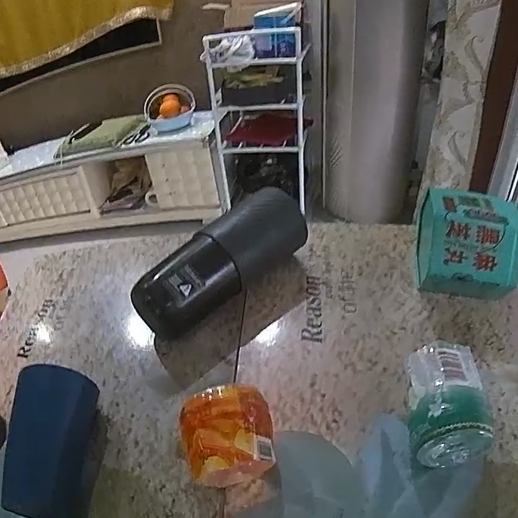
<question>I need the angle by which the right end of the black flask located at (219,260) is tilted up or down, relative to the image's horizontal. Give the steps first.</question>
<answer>Ends: right (297,203); left (145,322)
Result: 38° up</answer>
